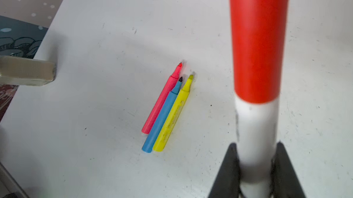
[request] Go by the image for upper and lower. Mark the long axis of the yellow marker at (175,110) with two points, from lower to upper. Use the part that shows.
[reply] (156,151) and (192,75)
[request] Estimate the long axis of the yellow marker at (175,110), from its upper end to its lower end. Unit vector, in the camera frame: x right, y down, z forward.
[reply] (-0.40, 0.88, 0.26)
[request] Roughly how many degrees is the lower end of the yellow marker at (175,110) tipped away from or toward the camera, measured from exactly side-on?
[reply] 18 degrees away
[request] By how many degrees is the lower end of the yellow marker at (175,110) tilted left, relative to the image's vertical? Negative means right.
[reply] 25
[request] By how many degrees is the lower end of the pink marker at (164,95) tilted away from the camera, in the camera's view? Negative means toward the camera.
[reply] 15
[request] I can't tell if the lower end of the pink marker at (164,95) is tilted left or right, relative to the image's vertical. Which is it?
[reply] left
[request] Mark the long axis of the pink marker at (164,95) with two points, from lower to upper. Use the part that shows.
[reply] (143,133) and (182,63)
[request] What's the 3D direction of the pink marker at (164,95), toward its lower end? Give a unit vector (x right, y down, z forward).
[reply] (-0.45, 0.86, 0.25)
